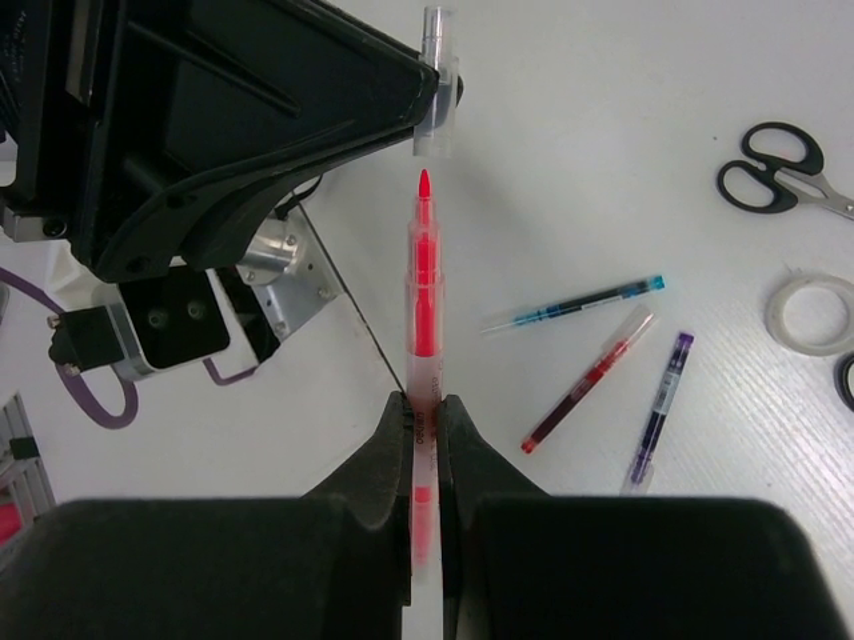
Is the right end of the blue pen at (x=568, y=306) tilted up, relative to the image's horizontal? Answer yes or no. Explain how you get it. Ends: right (x=664, y=282); left (x=480, y=329)
Result: Yes
